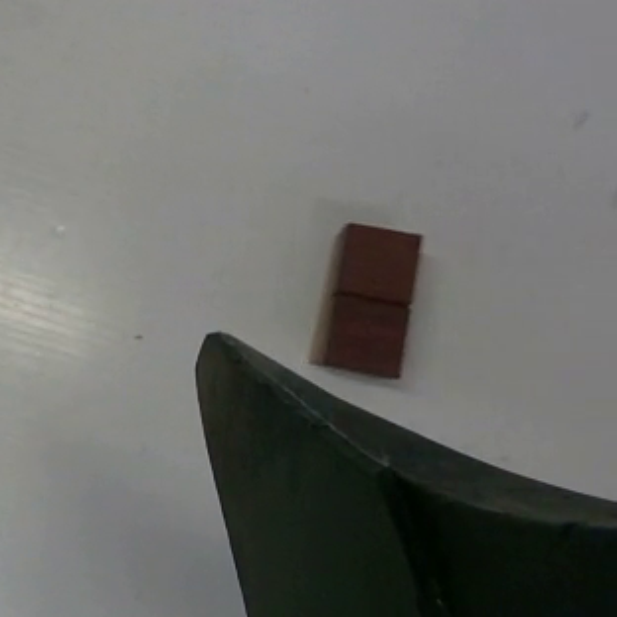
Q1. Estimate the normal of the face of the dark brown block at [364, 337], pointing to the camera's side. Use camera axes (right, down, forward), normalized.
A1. (0.14, -0.06, -0.99)

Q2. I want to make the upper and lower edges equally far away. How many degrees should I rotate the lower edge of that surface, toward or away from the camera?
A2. Turn it away from the camera by 2°

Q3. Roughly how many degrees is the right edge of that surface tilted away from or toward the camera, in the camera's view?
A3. Away from the camera by 12°

